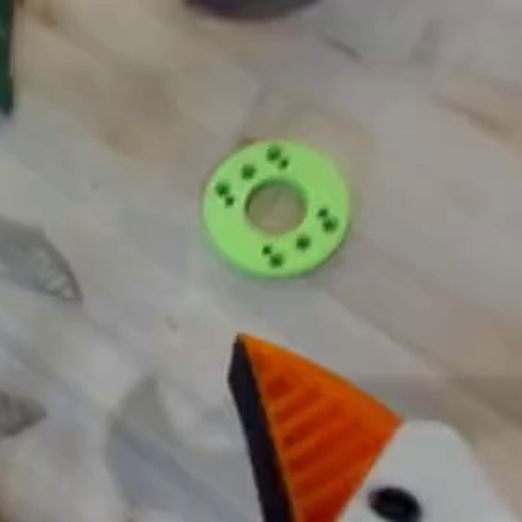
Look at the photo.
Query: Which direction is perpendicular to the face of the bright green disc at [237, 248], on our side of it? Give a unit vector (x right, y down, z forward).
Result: (0.01, -0.16, -0.99)
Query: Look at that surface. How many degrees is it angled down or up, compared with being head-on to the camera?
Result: Up by 10 deg.
